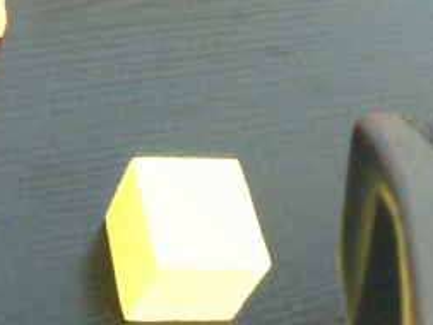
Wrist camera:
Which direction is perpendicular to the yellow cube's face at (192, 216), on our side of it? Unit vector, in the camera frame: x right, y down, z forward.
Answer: x=0.31, y=-0.52, z=-0.79
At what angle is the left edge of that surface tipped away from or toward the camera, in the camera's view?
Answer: toward by 20°
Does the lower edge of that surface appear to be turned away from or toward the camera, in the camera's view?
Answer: toward
